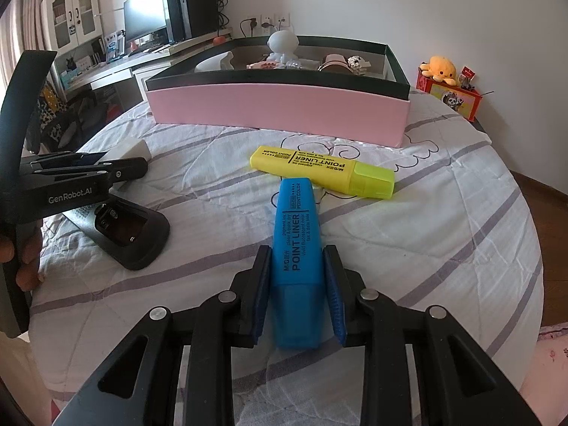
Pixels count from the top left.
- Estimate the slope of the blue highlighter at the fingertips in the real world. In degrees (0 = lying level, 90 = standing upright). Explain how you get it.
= Ends: lower (300, 348); upper (293, 178)
Axis, upper to lower (right, down, forward): [0.00, 0.75, -0.66]
Up: [-0.07, -0.63, -0.77]
Result: 2 deg
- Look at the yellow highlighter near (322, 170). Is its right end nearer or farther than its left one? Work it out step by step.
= Ends: right (393, 188); left (251, 154)
Axis, left to right (right, down, forward): [0.89, 0.28, -0.36]
Result: nearer
